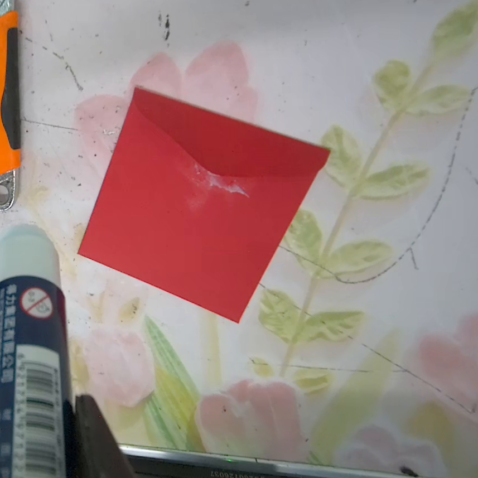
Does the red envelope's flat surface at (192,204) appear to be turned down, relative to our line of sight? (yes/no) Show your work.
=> Normal (right, down, forward): [0.19, 0.31, -0.93]
Result: yes
